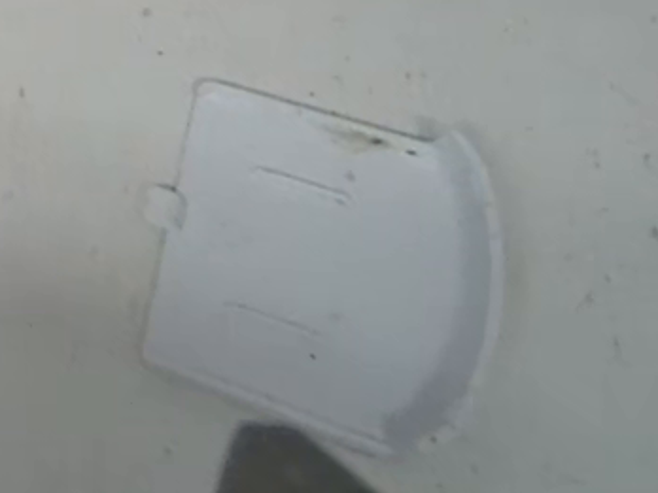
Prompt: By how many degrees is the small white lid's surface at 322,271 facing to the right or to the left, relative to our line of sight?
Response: right by 15 deg

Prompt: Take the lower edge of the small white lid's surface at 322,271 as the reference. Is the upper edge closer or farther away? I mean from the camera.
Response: farther away

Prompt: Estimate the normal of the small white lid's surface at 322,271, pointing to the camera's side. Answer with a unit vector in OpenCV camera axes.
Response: (0.23, -0.43, -0.87)

